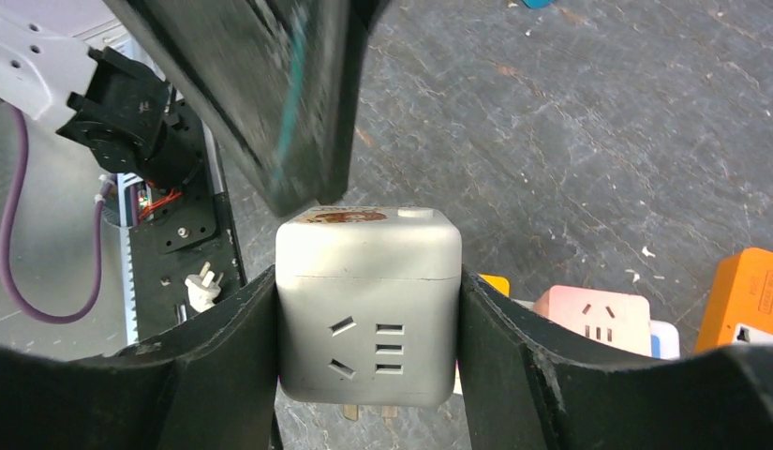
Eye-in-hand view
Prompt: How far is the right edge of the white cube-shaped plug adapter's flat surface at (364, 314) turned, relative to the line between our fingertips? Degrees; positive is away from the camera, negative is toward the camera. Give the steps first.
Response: Normal (right, down, forward): [-0.03, 0.07, -1.00]
Line between the fingertips: [1.00, 0.00, 0.03]
Result: -4

